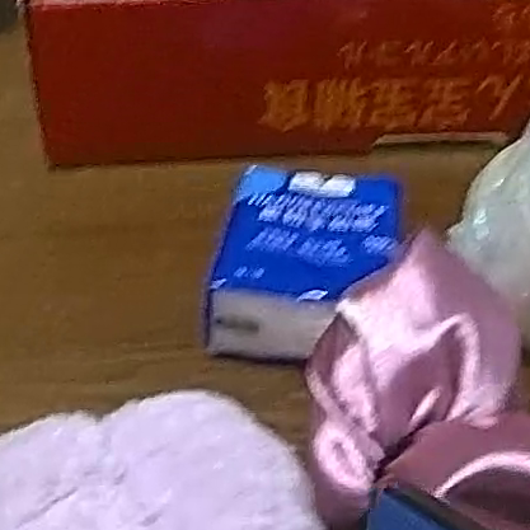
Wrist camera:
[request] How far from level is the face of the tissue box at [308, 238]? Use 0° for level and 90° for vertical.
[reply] 1 deg
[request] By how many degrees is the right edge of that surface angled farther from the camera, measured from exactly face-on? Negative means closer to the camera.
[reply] 5
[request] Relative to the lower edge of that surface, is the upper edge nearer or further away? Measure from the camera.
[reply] further away
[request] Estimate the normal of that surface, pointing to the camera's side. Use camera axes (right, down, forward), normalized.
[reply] (0.03, -0.83, -0.55)
